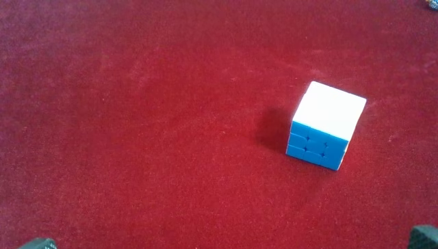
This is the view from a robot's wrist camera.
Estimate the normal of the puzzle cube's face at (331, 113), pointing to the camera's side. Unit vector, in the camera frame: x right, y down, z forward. [0.00, -0.62, -0.79]
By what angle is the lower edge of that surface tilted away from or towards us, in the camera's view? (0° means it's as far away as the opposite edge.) Towards by 40 degrees
